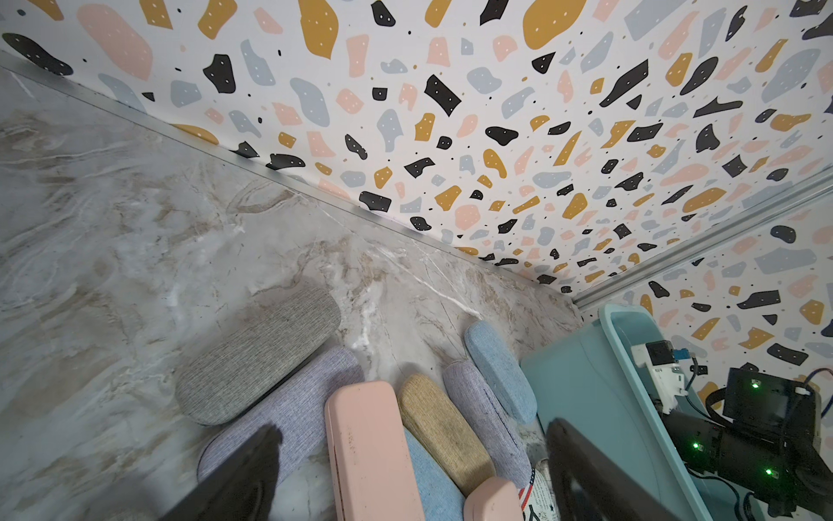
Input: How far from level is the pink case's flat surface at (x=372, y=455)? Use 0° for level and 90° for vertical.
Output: 5°
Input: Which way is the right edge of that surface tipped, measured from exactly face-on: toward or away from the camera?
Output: Away from the camera
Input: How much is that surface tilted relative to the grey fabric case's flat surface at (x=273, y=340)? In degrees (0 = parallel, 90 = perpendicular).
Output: 5°
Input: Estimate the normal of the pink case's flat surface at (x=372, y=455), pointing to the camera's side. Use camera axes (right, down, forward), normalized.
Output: [0.62, -0.52, -0.58]
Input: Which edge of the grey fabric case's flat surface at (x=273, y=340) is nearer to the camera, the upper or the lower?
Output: The lower edge
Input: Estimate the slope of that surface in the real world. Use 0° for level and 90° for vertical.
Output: 1°
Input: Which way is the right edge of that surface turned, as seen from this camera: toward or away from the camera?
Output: Away from the camera
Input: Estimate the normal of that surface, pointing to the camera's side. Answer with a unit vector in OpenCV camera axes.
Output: [0.59, -0.48, -0.65]
